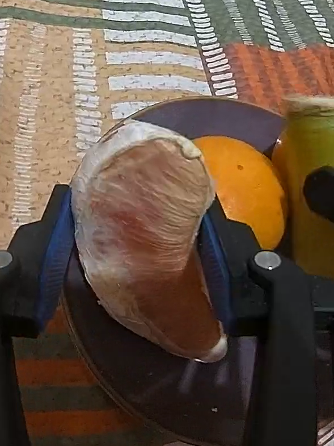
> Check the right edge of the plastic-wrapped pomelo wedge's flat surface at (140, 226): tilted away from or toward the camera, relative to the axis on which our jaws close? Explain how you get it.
Normal (right, down, forward): [-0.11, 0.32, -0.94]
Line between the fingertips: [1.00, -0.01, 0.10]
Result: Toward
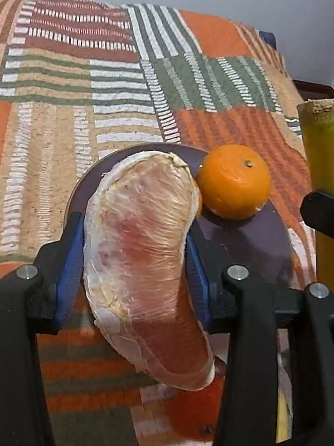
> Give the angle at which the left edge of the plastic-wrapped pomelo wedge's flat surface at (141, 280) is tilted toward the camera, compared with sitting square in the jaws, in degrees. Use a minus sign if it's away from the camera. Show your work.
Normal (right, down, forward): [-0.11, 0.07, -0.99]
Line between the fingertips: [0.99, -0.01, 0.13]
Result: -14
